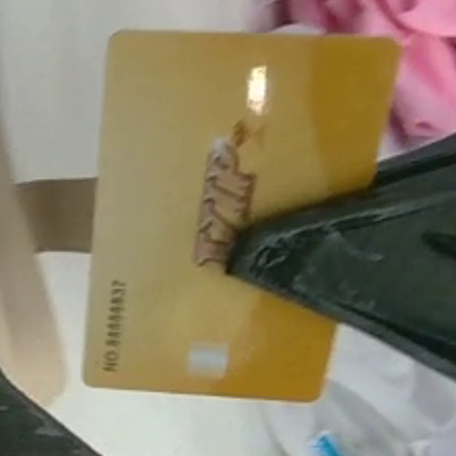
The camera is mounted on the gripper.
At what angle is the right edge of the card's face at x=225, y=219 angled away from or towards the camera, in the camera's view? 12° away from the camera
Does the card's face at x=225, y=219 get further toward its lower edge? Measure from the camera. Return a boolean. true
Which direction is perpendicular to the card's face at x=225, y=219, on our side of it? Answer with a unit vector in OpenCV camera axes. [0.19, 0.45, -0.87]
